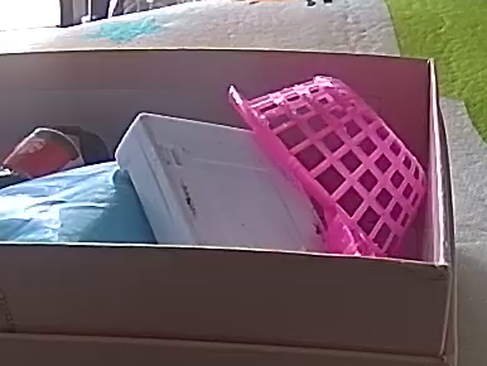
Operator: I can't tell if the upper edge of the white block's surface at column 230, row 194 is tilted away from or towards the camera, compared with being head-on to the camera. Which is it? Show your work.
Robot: Normal (right, down, forward): (0.42, -0.58, -0.69)
Result: Away from the camera
